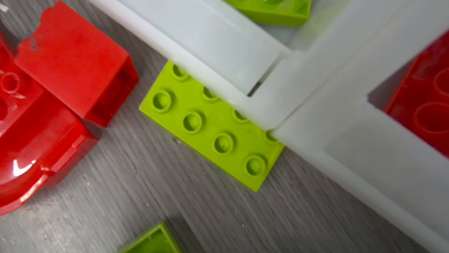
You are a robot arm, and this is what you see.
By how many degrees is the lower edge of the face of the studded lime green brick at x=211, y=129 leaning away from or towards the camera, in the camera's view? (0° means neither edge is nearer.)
7 degrees towards the camera
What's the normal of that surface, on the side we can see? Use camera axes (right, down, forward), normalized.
[0.19, -0.13, -0.97]
